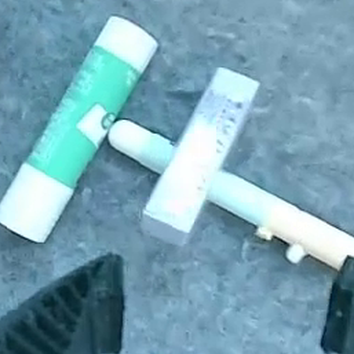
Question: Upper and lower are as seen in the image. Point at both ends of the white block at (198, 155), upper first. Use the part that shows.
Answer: (242, 74) and (154, 235)

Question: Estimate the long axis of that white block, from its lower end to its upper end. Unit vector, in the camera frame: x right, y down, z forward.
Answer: [0.44, -0.80, 0.40]

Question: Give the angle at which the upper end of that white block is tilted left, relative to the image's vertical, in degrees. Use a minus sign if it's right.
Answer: -28

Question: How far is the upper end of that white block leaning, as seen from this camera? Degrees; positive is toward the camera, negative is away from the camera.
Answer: -27

